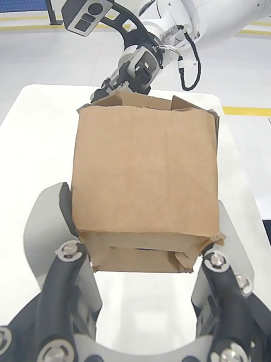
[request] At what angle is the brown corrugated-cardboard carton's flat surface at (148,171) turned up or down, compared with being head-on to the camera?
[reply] 23 deg up
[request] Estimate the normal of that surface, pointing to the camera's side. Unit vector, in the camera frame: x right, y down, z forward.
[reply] [-0.03, -0.35, -0.94]
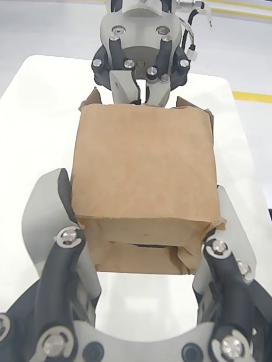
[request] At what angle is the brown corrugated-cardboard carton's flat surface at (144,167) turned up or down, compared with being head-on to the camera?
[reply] 40 deg up
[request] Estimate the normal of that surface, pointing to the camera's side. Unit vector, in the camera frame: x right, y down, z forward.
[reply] [-0.01, -0.59, -0.81]
